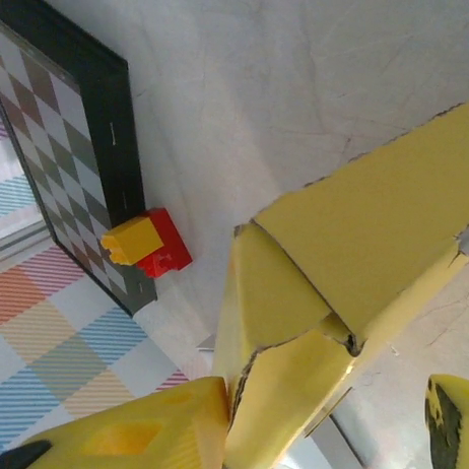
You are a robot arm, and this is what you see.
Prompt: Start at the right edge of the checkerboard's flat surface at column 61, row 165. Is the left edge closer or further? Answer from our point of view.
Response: Further.

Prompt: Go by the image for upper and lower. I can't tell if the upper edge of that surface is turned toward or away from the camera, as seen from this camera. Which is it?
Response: Toward.

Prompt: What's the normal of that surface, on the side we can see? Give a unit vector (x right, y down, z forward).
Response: (-0.71, 0.50, -0.49)

